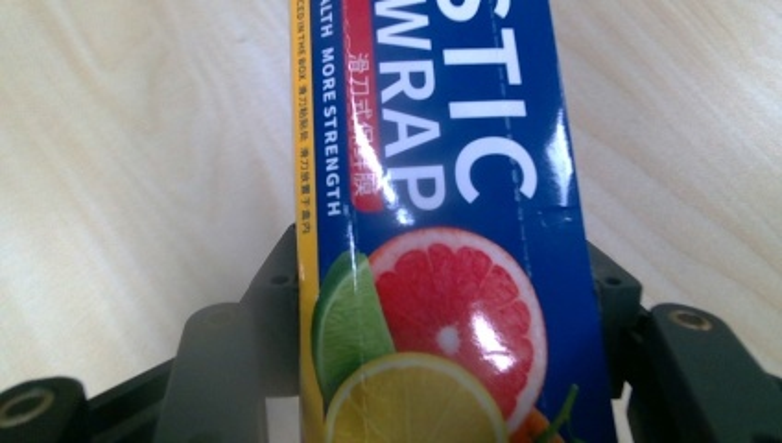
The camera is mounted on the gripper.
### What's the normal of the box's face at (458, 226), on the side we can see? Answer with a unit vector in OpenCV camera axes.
[0.07, -0.17, -0.98]

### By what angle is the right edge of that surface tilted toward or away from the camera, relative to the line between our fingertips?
Away from the camera by 3°

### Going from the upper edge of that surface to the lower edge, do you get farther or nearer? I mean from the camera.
Nearer

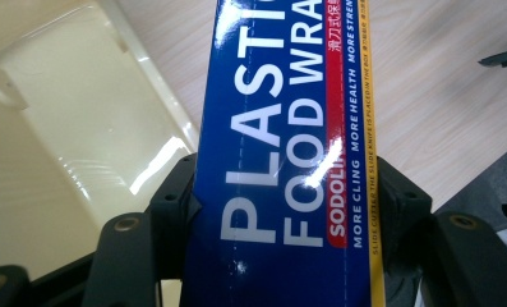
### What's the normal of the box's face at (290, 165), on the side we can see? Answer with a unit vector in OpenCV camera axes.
[-0.02, -0.27, -0.96]

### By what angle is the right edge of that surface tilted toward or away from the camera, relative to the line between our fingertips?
Toward the camera by 1°

